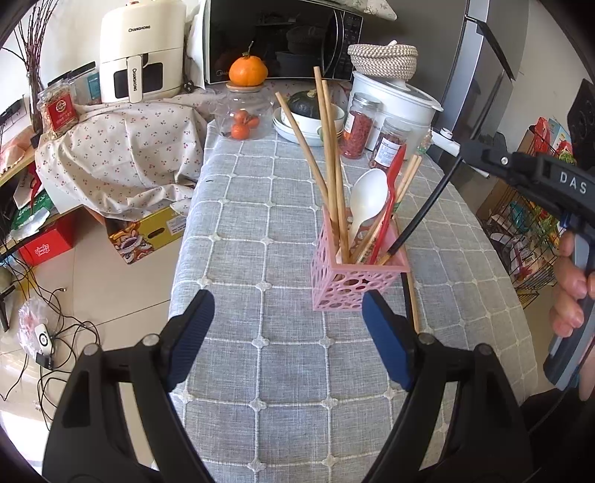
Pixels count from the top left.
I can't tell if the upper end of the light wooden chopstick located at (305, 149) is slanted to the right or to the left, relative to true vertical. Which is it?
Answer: left
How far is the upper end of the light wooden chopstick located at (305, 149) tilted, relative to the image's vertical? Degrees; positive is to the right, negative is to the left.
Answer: -25
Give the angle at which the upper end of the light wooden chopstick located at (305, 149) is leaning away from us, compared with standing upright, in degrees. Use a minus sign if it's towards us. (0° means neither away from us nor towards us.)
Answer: 17
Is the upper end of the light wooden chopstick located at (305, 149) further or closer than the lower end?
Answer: closer
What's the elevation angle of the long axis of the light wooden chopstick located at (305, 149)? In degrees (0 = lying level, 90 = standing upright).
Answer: 53 degrees
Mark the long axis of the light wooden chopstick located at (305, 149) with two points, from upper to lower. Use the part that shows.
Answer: (277, 92) and (331, 208)
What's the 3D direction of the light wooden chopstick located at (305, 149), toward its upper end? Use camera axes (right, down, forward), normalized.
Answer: [-0.41, -0.78, -0.48]
